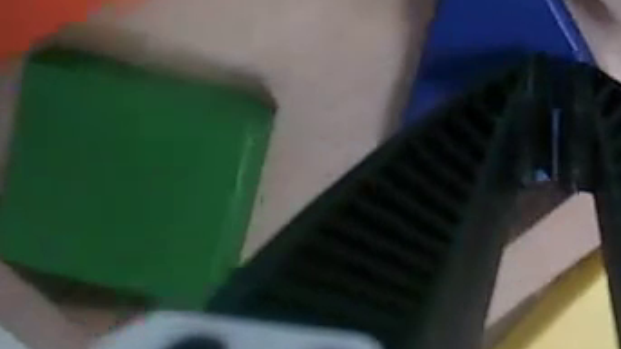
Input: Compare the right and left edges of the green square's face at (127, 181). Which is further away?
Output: Left.
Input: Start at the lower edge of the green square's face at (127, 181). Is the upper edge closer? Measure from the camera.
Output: Yes.
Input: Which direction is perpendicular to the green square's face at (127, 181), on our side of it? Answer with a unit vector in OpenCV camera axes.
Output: x=-0.29, y=0.42, z=-0.86
